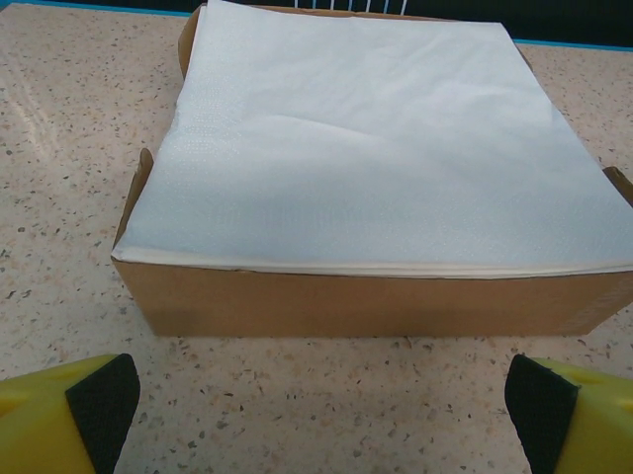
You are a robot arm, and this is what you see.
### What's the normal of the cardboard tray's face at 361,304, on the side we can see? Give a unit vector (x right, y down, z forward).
(0.02, 0.80, -0.60)

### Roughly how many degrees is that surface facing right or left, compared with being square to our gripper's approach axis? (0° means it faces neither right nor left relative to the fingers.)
right by 2°

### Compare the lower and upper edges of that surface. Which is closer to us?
upper

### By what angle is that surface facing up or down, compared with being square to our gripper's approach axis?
down by 26°

